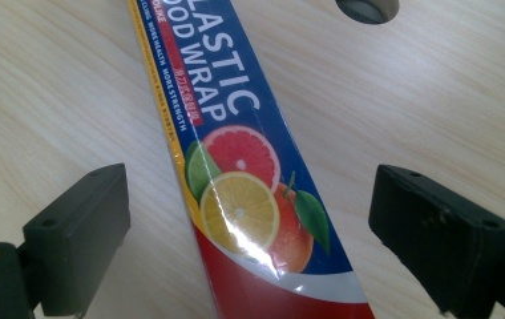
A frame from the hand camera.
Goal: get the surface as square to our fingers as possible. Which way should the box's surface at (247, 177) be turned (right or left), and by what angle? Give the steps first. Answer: Normal (right, down, forward): (0.13, -0.32, -0.94)
Fingers: (-0.10, -0.31, 0.95)
Result: Turn it left by 2 degrees.
